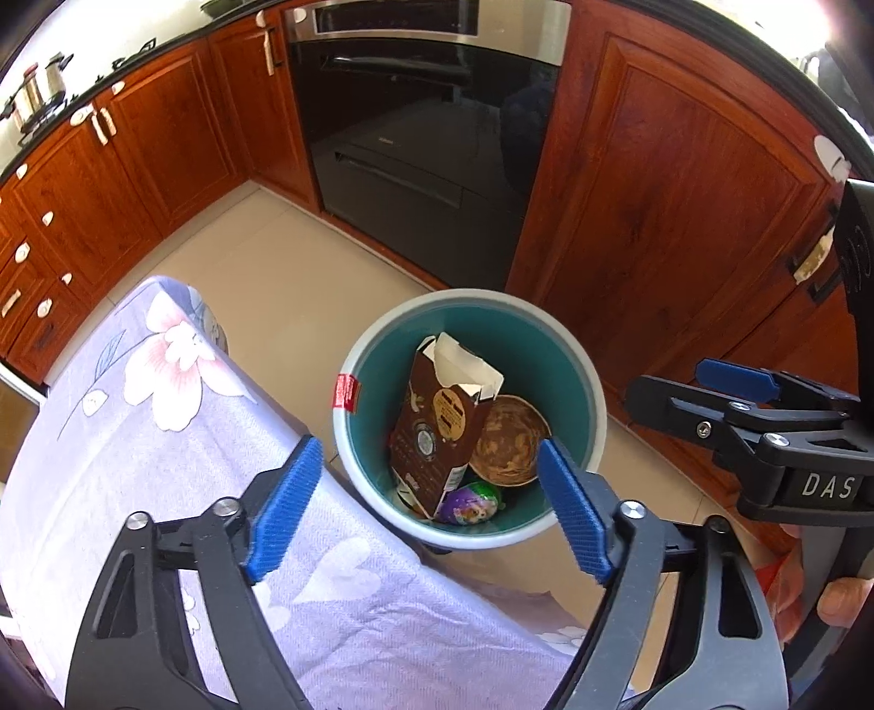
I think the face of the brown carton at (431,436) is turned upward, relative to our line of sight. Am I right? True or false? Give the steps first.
Normal (right, down, forward): x=-0.79, y=0.07, z=-0.60
Result: false

